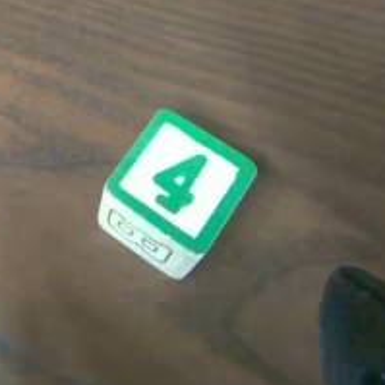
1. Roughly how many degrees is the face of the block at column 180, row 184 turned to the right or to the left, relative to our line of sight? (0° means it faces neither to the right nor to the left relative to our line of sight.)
To the right by 9°
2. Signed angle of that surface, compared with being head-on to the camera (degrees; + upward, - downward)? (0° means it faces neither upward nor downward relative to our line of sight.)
18
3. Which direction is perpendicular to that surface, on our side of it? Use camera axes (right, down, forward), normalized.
[0.16, -0.30, -0.94]
